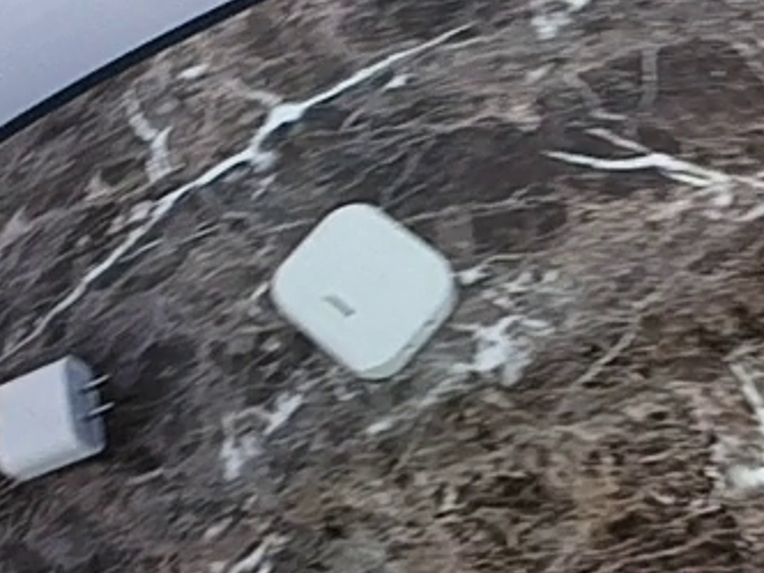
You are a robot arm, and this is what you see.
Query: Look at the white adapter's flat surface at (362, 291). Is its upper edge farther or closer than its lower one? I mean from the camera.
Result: Farther.
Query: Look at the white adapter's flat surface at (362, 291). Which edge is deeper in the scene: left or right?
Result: Left.
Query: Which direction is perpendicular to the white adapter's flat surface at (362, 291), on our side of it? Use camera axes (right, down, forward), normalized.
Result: x=-0.22, y=-0.37, z=-0.90
